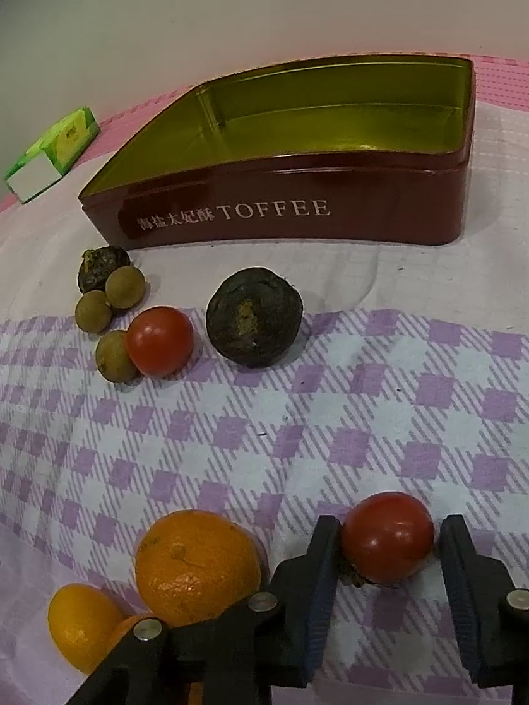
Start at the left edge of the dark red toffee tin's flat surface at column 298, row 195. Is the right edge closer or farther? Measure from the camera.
closer

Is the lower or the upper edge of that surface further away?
the lower edge

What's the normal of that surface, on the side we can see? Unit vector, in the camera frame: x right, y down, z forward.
x=-0.31, y=0.82, z=-0.47

